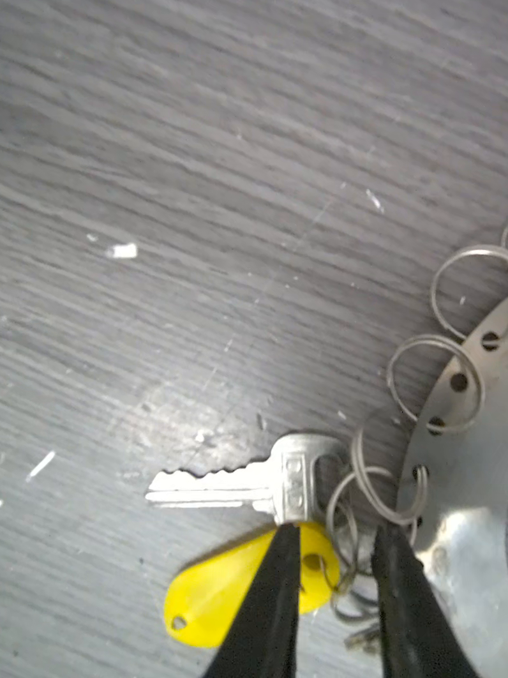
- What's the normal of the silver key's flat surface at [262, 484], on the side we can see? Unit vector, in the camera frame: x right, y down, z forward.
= [-0.25, 0.19, -0.95]
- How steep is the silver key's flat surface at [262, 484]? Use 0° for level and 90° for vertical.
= 1°.
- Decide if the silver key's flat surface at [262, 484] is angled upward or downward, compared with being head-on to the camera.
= Downward.
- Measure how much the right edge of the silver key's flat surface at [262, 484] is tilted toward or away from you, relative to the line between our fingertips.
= 3° toward me.
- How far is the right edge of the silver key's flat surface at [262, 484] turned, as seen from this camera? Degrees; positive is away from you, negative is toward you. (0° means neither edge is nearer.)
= -14
